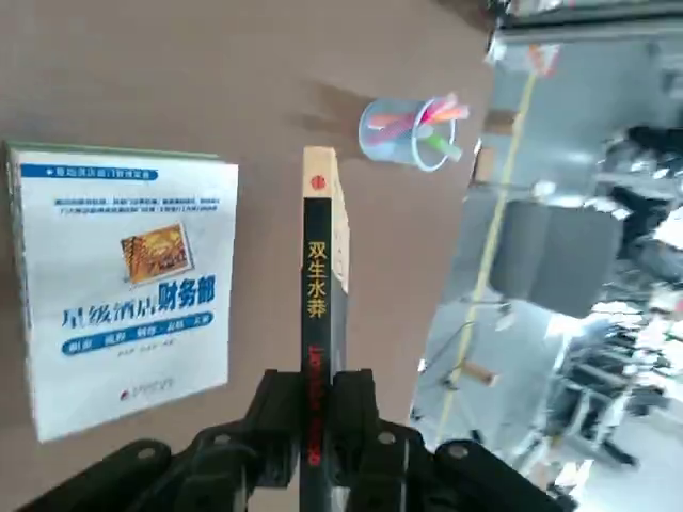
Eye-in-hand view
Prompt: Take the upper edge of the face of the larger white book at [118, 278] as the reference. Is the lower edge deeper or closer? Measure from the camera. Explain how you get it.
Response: Normal (right, down, forward): x=0.69, y=0.28, z=-0.66
Result: Deeper.

